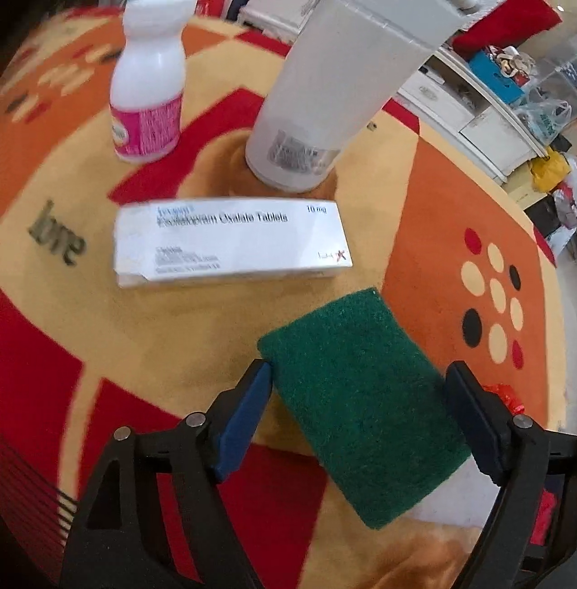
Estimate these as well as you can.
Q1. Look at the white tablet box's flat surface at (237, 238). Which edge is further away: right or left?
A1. Right.

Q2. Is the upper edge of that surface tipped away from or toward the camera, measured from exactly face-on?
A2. Away.

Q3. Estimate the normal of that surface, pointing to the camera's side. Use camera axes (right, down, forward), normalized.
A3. (0.33, -0.29, -0.90)

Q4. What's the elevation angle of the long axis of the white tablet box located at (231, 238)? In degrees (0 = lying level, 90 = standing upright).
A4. 3 degrees.

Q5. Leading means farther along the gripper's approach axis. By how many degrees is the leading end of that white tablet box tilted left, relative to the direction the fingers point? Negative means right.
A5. -54

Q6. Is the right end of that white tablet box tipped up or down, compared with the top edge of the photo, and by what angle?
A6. Up by 3 degrees.

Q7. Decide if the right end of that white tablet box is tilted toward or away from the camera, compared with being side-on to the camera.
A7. Away.

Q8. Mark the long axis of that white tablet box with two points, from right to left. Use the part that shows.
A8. (353, 236) and (112, 248)

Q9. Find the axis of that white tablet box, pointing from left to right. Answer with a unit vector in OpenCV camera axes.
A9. (0.92, -0.11, 0.37)

